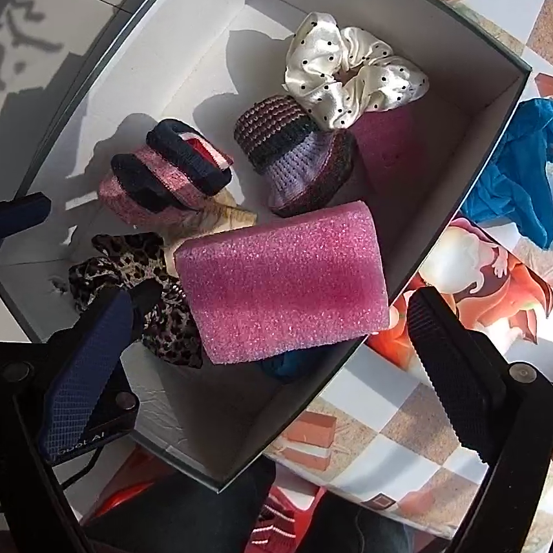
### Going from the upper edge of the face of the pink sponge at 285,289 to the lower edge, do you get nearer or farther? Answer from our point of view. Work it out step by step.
Normal (right, down, forward): (-0.08, 0.28, -0.96)
Result: farther

